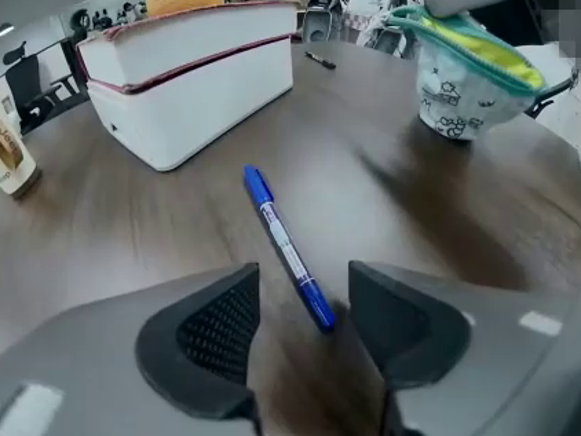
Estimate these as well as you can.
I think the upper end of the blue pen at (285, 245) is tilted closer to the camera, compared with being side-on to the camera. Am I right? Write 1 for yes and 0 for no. 0
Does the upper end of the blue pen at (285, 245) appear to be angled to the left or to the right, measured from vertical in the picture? Left
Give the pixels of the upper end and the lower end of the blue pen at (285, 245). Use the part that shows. (247, 165) and (331, 330)
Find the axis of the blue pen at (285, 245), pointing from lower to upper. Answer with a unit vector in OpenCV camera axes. (-0.43, -0.77, 0.48)
